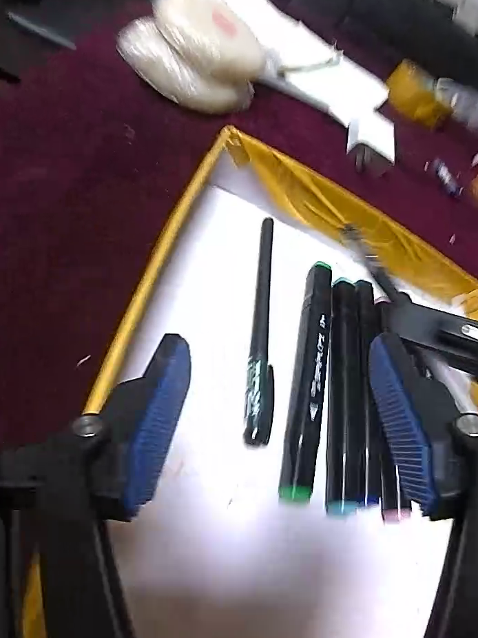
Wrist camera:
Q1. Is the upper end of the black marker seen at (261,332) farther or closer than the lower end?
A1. Farther

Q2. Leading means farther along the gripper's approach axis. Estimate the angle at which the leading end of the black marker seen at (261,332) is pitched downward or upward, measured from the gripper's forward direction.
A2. 32° up

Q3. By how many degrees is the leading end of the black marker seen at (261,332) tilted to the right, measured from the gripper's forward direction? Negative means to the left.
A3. 1

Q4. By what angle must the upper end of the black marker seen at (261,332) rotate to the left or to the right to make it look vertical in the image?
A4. Turn it 2° left

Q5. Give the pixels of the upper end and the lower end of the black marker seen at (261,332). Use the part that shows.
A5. (266,217) and (256,446)

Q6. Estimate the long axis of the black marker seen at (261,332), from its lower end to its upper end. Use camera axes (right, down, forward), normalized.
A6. x=0.07, y=-0.86, z=0.51

